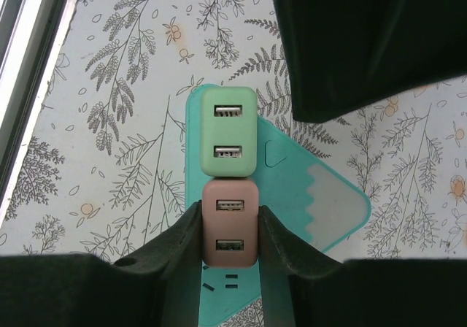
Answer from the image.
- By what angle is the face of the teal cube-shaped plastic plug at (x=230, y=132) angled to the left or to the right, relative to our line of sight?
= 2° left
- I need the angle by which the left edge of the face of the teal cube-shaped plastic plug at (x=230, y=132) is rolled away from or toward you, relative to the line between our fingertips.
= 1° away
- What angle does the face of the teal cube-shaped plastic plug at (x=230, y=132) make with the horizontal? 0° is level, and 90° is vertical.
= 14°
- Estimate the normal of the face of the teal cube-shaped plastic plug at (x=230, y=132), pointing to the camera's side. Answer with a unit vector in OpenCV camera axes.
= x=-0.02, y=-0.01, z=-1.00
